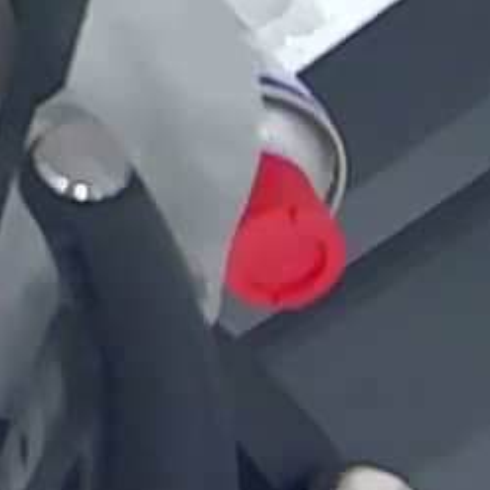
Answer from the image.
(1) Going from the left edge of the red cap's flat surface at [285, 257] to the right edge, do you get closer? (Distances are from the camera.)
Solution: no
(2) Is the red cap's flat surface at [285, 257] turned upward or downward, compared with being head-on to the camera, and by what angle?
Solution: down by 35 degrees
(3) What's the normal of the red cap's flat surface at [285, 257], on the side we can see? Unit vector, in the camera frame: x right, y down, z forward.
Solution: x=0.21, y=0.56, z=-0.81
